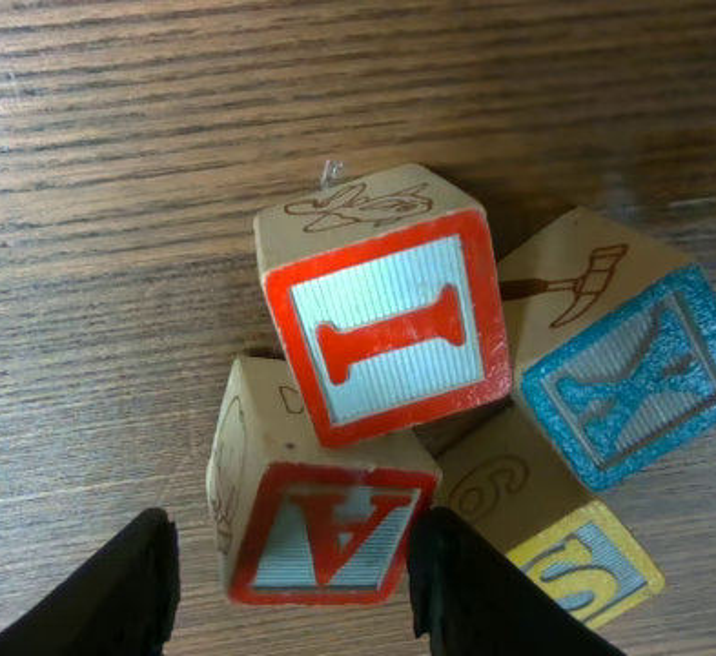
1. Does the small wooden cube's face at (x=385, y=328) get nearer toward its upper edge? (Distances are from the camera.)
yes
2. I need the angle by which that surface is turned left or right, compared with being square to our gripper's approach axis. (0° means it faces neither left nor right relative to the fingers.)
5° right
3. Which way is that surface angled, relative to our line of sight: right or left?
right
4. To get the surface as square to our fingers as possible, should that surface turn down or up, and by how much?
0°
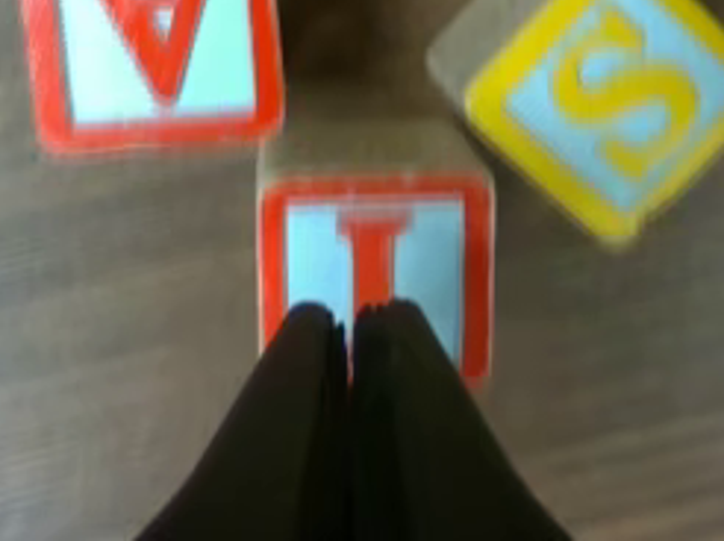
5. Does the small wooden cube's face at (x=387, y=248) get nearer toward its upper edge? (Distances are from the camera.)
yes
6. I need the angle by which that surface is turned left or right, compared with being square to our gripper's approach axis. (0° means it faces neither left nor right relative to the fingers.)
6° right
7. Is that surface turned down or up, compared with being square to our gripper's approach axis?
up
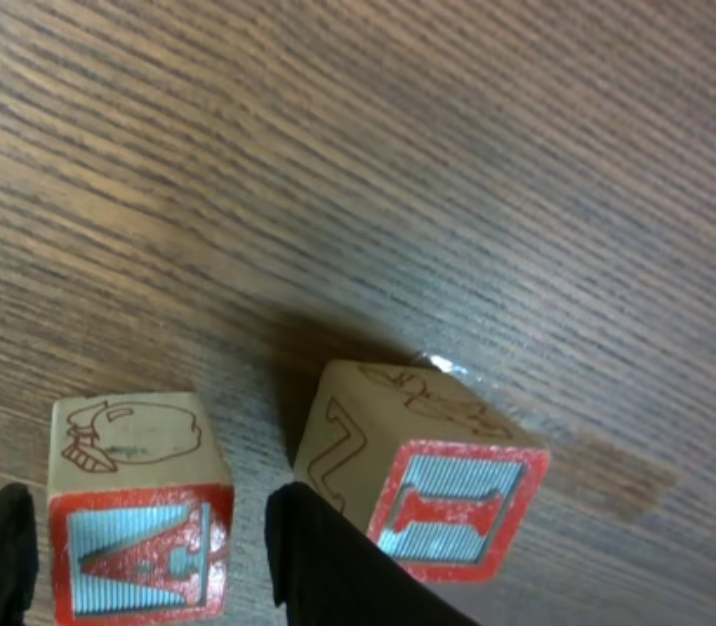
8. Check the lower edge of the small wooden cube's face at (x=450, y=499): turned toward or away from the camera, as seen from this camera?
away
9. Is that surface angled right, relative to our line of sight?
yes
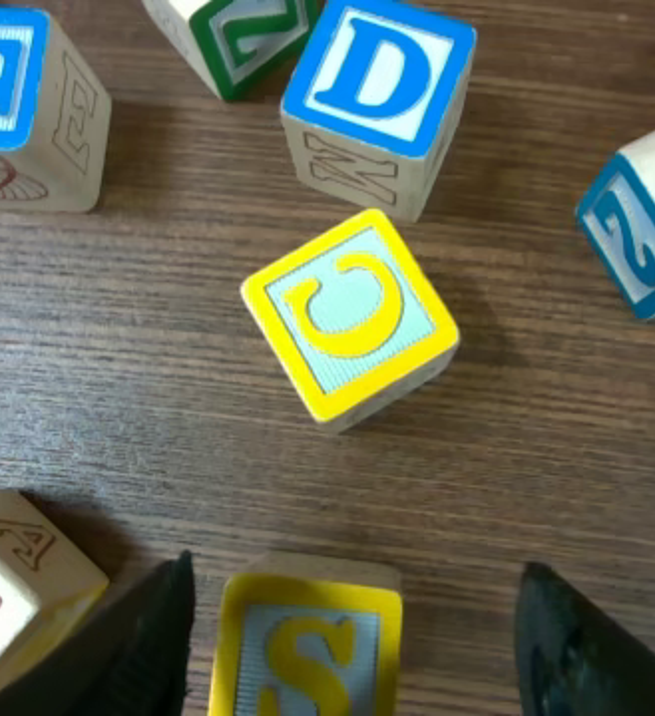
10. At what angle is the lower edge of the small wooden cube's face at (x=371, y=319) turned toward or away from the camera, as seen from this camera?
13° toward
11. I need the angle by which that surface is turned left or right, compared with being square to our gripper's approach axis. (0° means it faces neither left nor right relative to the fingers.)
3° left
